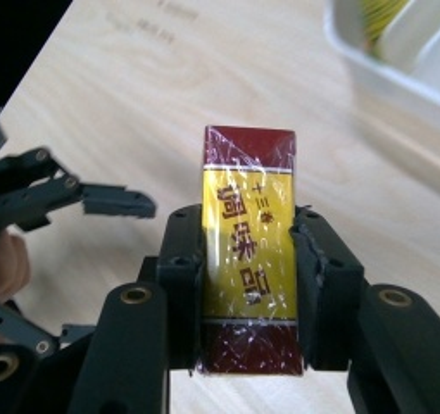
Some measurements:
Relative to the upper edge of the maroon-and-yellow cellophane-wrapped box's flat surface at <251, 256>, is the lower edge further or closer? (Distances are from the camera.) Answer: Closer
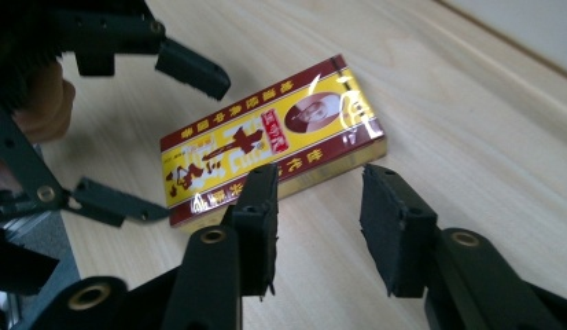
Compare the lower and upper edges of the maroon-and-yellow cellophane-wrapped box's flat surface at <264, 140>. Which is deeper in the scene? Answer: Upper
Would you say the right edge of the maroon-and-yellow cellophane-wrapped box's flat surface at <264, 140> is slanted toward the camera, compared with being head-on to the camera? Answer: Yes
